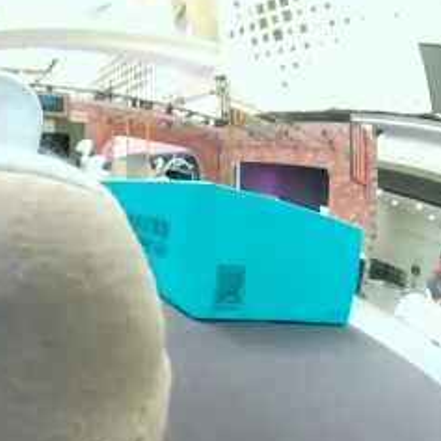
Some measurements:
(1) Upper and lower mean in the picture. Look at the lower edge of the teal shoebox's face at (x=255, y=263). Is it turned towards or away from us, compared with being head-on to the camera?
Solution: Away
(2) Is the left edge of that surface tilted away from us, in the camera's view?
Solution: No
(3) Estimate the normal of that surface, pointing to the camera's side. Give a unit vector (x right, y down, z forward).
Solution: x=0.60, y=0.10, z=-0.80
